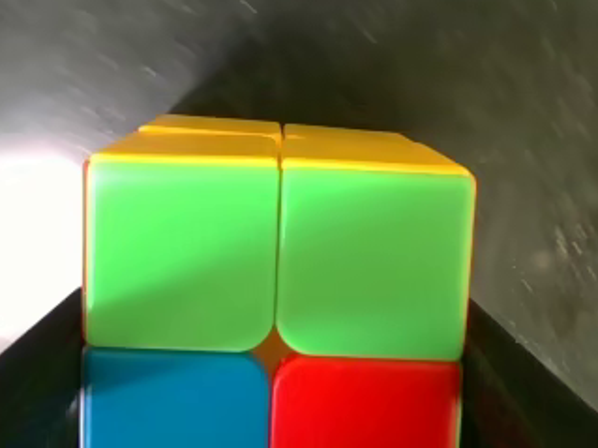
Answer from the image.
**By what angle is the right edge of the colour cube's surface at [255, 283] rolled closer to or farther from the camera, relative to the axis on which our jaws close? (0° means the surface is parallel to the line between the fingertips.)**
Farther by 2 deg

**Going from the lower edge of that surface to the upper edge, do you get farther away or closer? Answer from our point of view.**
Closer

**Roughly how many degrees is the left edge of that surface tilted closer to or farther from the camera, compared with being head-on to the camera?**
0 deg

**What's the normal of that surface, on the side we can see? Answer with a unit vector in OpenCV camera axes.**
(0.07, 0.19, -0.98)

